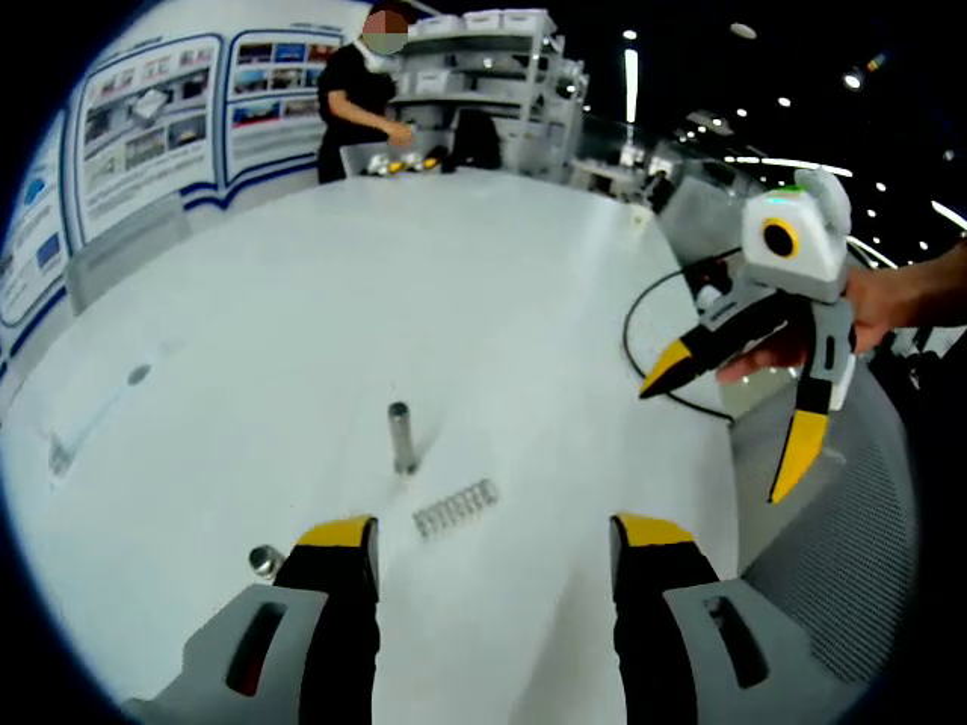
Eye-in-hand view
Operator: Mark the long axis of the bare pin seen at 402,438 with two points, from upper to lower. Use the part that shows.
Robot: 396,402 and 408,475
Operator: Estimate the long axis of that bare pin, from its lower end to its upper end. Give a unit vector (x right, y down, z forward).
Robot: [0.11, -0.75, -0.65]
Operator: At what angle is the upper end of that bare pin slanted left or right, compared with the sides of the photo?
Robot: 9° left.
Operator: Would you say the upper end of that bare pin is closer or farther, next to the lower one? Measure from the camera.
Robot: Closer.
